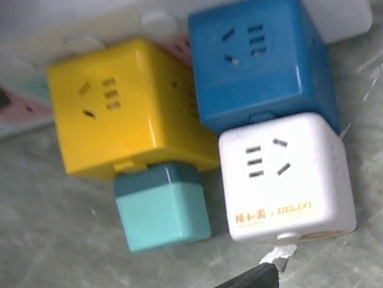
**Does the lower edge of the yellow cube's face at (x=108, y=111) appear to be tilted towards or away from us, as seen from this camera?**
Towards us

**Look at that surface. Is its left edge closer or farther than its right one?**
Farther

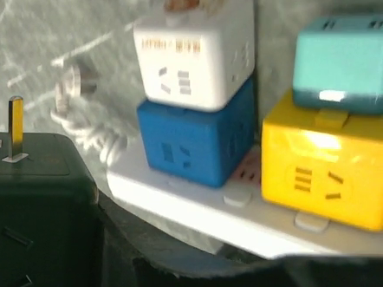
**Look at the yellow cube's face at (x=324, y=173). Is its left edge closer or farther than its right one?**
Farther

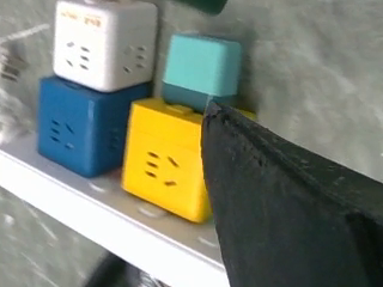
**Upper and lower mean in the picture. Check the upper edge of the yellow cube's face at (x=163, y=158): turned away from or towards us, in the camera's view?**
Towards us

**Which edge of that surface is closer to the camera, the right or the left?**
The right edge

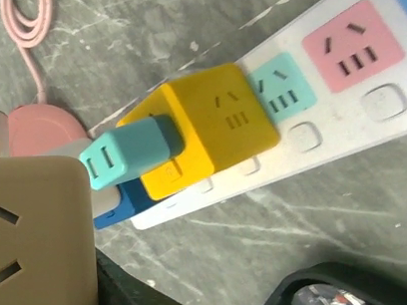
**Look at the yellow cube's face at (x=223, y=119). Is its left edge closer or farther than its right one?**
Closer

